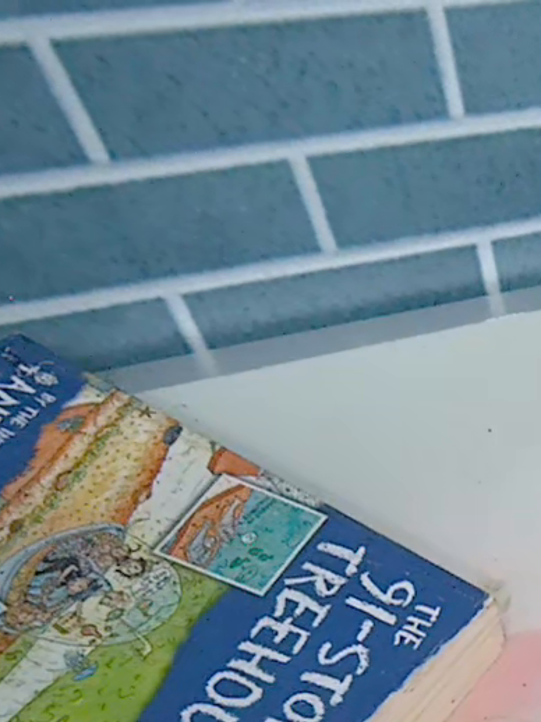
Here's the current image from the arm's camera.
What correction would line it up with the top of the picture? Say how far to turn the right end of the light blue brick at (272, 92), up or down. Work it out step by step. Ends: right (443, 88); left (78, 97)
Result: turn it 1° down
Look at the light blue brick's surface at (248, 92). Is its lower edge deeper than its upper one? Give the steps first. Normal (right, down, forward): x=0.15, y=0.60, z=-0.78
Result: yep
